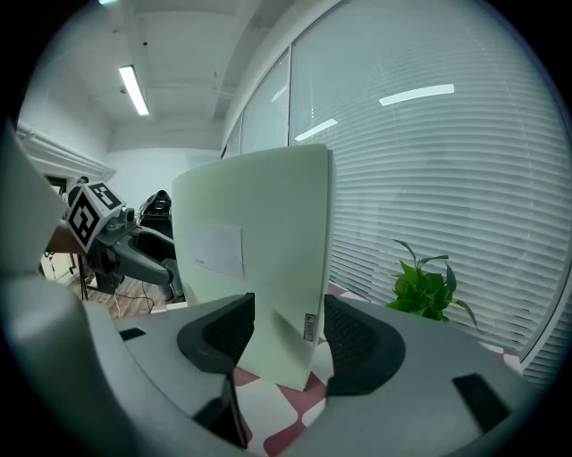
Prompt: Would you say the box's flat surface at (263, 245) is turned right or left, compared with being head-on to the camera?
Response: left

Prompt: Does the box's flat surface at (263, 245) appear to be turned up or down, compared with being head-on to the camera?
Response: down

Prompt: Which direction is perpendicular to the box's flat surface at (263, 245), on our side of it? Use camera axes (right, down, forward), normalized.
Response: (-0.37, 0.11, -0.92)

